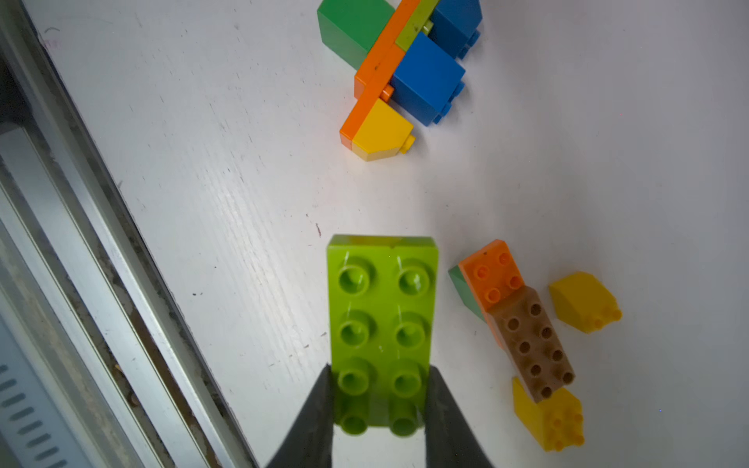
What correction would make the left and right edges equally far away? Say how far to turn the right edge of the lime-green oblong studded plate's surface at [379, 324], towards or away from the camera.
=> Turn it 3 degrees towards the camera.
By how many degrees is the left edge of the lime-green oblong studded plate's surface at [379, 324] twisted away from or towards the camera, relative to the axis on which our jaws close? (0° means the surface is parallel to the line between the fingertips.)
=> 2 degrees towards.
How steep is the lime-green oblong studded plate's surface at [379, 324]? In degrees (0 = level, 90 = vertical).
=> 9 degrees.
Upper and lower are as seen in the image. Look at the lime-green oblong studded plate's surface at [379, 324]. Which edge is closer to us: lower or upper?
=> Upper.
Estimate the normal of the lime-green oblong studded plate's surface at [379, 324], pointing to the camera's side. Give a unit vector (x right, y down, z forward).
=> (0.03, 0.22, -0.97)
